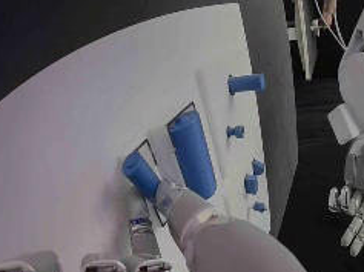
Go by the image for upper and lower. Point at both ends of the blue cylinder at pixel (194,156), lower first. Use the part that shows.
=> (208,198) and (180,115)
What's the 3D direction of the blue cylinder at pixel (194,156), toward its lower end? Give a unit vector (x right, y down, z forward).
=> [0.38, 0.88, 0.30]
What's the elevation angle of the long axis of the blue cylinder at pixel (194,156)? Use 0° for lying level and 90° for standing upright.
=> 1 degree.
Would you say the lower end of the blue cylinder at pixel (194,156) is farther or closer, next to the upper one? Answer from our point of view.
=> Farther.
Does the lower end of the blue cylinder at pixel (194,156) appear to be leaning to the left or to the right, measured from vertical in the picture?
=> Right.
